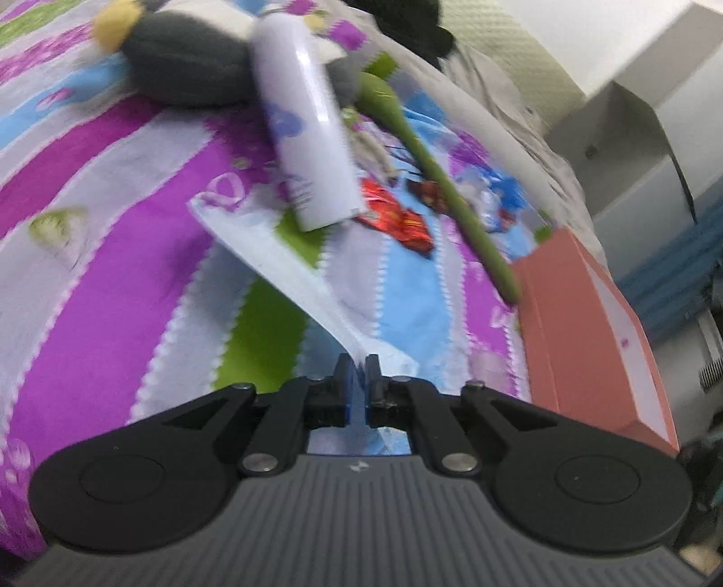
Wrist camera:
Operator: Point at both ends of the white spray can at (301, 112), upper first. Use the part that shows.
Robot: (269, 5) and (335, 222)
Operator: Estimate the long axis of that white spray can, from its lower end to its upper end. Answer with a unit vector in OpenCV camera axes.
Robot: x=-0.29, y=-0.94, z=-0.19
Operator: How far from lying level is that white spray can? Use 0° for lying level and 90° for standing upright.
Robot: 26°.
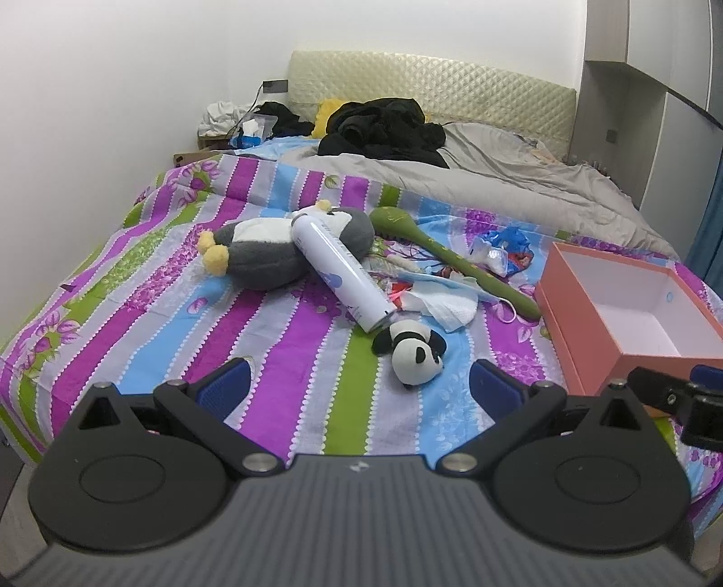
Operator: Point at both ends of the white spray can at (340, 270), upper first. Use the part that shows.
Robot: (296, 212) and (384, 329)
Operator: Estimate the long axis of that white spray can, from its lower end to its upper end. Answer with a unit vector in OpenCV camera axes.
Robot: x=-0.58, y=-0.77, z=0.26
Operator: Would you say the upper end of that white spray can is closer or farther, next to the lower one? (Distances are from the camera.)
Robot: Farther.
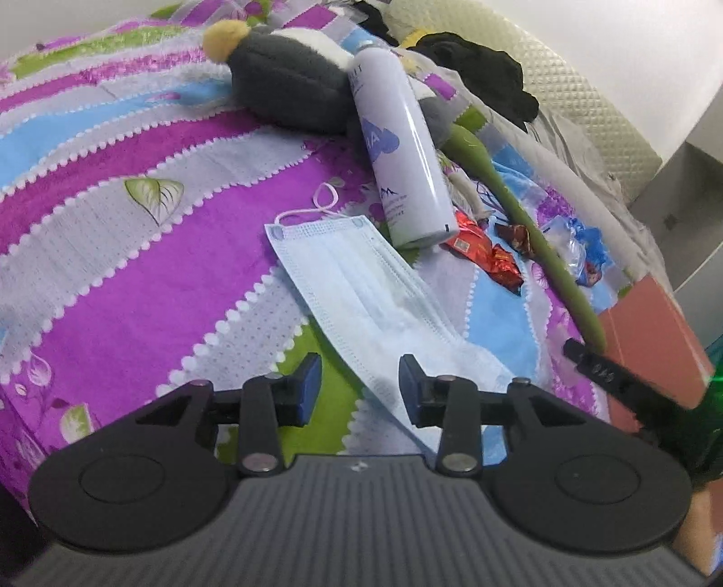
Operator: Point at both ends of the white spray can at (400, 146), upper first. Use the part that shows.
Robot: (371, 46) and (426, 248)
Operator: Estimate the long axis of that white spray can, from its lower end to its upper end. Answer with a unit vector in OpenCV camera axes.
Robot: x=-0.18, y=-0.98, z=0.08
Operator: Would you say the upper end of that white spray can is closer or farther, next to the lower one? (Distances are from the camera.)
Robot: Farther.
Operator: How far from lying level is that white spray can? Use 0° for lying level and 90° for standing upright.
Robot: 28°.
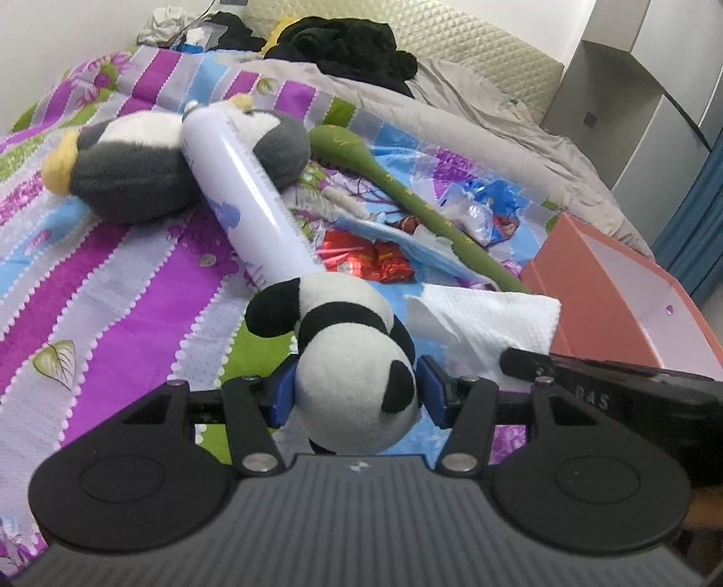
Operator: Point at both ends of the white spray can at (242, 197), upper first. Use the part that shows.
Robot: (195, 104) and (295, 288)
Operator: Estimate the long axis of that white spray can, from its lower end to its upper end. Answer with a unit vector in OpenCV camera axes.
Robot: x=-0.52, y=-0.85, z=-0.02
